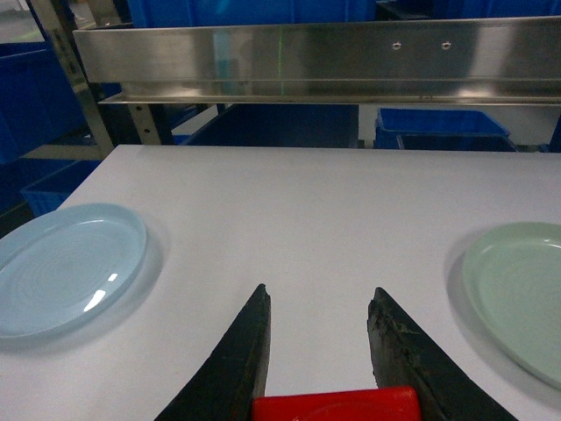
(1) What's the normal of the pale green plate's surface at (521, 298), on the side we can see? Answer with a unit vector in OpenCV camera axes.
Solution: (-0.08, -0.78, -0.62)
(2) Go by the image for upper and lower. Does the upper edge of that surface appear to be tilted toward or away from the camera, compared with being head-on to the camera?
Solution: away
